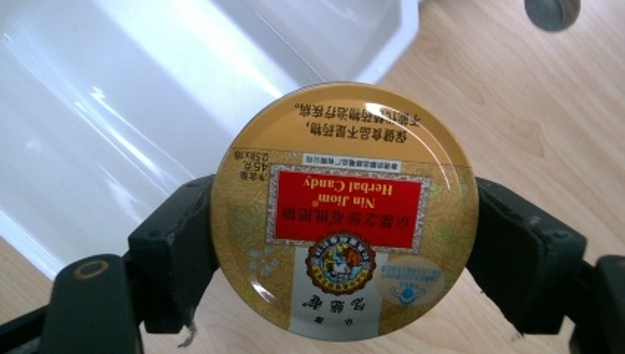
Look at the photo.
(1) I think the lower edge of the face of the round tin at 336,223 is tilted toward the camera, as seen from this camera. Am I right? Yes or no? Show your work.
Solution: Normal (right, down, forward): x=0.00, y=0.16, z=-0.99
Result: No
